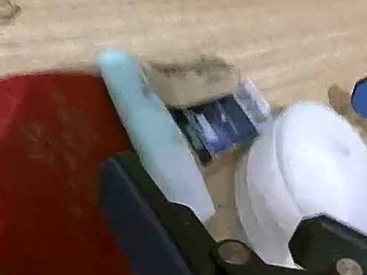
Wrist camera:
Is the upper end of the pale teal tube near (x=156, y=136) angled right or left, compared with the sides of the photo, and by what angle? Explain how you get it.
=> Ends: upper (x=105, y=50); lower (x=202, y=223)
Result: Left by 29°
